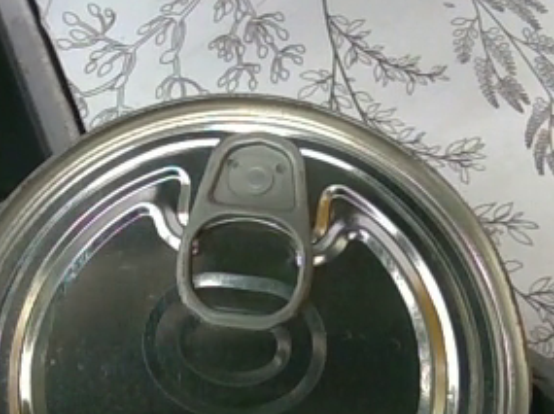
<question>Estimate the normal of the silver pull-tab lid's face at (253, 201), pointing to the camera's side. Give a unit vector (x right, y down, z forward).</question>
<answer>(-0.01, -0.30, -0.95)</answer>
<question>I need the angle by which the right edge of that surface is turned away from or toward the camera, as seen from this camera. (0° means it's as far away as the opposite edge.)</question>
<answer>2 deg toward the camera</answer>
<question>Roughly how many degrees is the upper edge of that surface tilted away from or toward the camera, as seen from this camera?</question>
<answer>18 deg away from the camera</answer>
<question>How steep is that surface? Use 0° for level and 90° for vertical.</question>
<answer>2 deg</answer>
